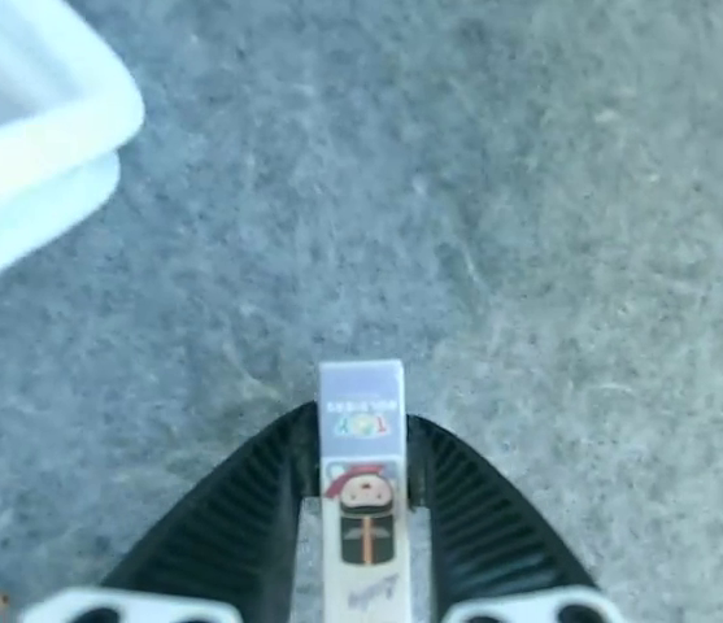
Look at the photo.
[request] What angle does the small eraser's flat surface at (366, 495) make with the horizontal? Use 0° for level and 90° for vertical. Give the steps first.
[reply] Normal (right, down, forward): (-0.05, 0.05, -1.00)
Up: (0.12, 0.15, -0.98)
Result: 11°
